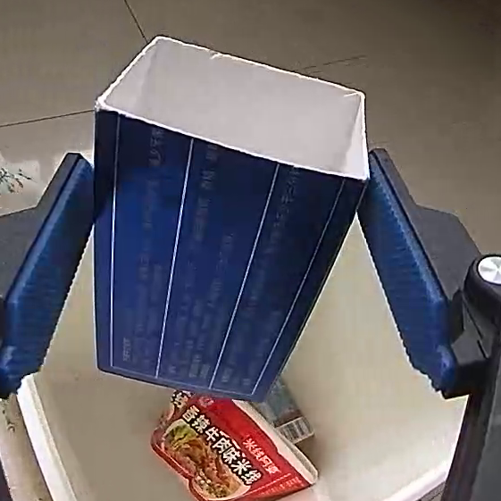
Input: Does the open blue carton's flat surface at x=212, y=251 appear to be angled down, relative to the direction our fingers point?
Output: Yes.
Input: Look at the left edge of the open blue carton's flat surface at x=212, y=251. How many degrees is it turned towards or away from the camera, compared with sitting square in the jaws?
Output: Away from the camera by 5 degrees.
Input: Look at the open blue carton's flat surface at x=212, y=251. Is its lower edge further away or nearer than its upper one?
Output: Further away.
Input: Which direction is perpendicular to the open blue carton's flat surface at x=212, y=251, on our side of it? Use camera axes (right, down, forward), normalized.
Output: x=-0.05, y=0.73, z=-0.68
